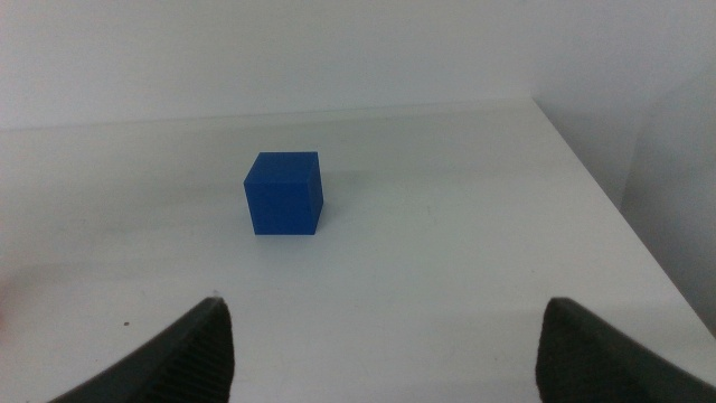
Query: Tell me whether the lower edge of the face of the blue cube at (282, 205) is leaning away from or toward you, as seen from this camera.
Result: away from me
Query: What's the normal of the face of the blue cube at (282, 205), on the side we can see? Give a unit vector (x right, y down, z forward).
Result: x=-0.05, y=0.61, z=-0.79
